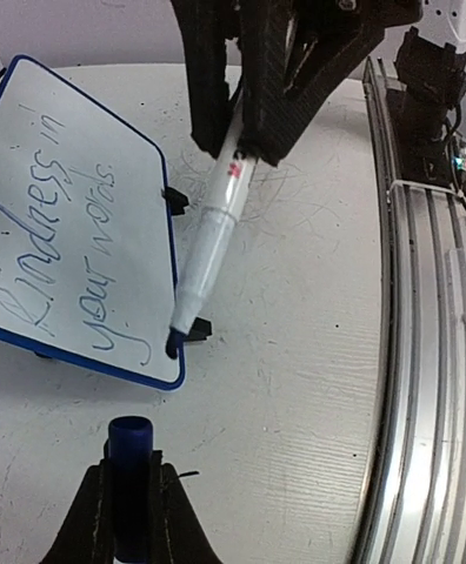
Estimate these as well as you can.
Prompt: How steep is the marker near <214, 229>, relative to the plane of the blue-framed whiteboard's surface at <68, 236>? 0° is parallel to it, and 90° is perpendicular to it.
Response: 34°

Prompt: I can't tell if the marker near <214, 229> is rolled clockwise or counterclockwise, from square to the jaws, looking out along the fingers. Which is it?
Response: CW

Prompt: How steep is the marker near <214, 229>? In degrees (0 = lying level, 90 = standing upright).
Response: 22°

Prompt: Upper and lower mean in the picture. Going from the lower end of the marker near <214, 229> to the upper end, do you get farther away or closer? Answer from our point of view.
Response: farther away

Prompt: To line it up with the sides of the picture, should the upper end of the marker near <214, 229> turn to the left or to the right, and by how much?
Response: turn it left by 18°

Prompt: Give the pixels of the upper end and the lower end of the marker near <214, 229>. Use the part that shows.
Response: <253, 99> and <171, 357>

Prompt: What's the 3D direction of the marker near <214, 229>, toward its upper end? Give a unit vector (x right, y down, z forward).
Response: x=0.31, y=-0.94, z=0.13

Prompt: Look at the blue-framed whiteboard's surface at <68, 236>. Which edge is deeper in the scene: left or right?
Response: right

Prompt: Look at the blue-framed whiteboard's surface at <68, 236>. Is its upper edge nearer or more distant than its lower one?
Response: more distant

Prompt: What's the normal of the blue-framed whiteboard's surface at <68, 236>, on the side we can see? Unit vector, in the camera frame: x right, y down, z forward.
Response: x=0.83, y=-0.39, z=-0.41

